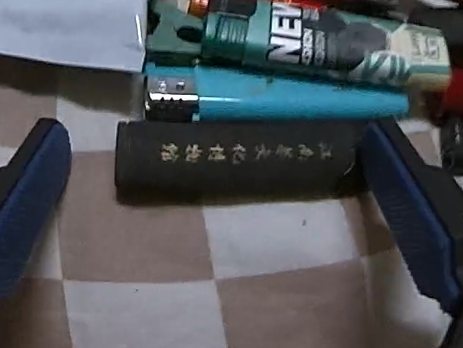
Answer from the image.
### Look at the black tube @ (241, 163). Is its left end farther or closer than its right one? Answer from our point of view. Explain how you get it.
Ends: left (113, 163); right (368, 153)
Axis, right to left (right, down, forward): [-0.99, 0.03, -0.16]
Result: closer

